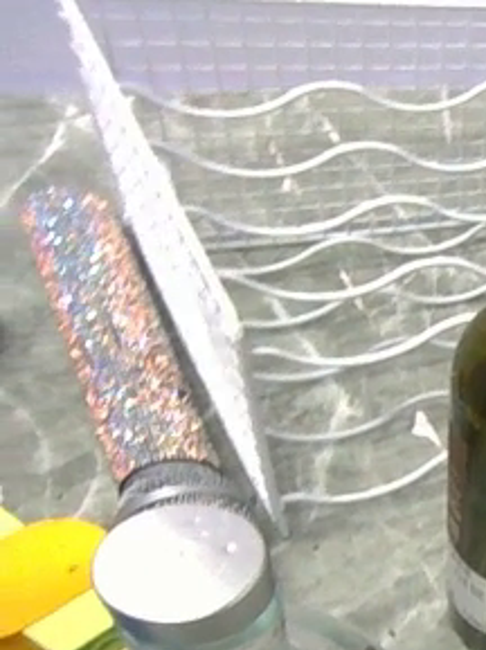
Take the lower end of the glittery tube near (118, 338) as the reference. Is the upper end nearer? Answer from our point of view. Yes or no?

No.

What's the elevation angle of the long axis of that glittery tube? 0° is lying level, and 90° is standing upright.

3 degrees.

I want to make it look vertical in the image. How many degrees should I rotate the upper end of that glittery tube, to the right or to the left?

Turn it 23 degrees right.

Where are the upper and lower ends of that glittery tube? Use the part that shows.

(54, 189) and (175, 472)

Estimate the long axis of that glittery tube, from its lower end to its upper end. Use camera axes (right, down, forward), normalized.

[-0.23, -0.65, 0.72]

